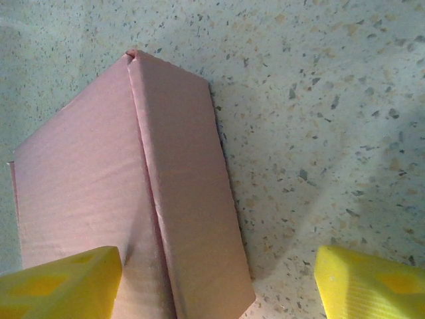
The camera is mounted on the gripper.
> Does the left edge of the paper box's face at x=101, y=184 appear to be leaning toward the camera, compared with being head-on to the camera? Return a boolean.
false
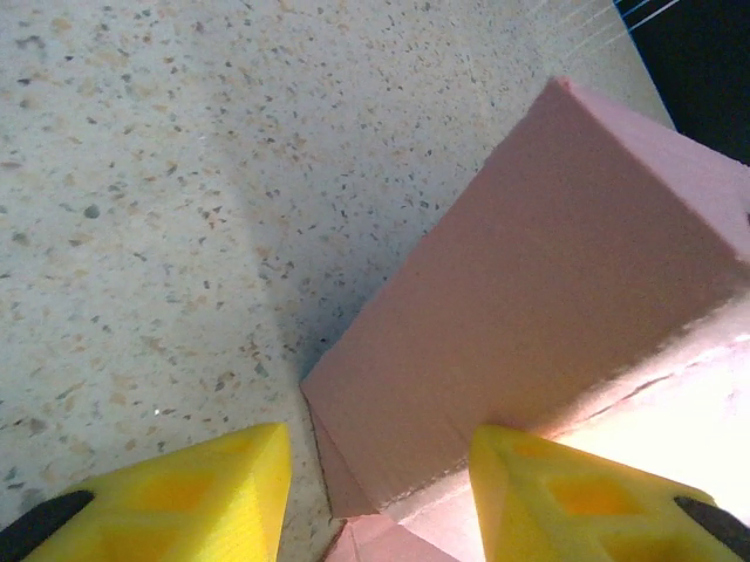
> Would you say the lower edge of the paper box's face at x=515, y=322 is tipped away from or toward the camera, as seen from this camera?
away from the camera
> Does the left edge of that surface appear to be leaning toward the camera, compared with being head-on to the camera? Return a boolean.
false
